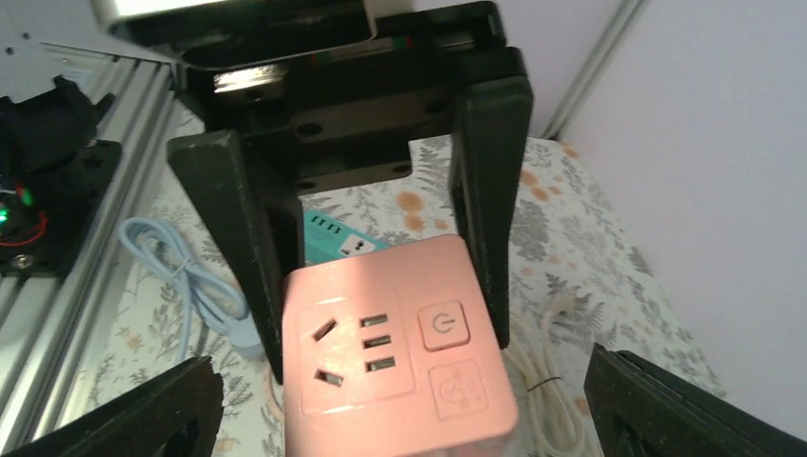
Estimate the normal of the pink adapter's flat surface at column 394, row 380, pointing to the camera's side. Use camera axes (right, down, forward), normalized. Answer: x=-0.14, y=-0.55, z=-0.82
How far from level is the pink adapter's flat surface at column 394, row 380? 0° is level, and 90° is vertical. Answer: 24°
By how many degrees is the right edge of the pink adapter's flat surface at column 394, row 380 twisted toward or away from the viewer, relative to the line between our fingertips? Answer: 6° toward the viewer
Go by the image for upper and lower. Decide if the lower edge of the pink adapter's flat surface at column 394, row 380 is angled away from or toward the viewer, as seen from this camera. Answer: toward the viewer
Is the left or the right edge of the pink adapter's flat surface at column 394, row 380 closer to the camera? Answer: the right edge
